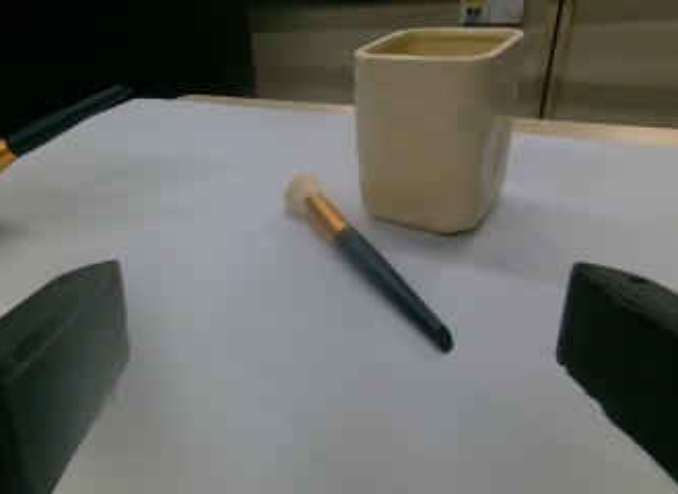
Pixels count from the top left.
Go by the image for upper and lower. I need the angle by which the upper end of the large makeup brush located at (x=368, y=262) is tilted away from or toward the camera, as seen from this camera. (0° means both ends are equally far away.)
Away by 43 degrees.

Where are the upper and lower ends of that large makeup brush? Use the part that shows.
(x=290, y=183) and (x=452, y=346)

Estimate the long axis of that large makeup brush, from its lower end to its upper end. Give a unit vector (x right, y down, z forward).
[-0.49, -0.52, 0.70]

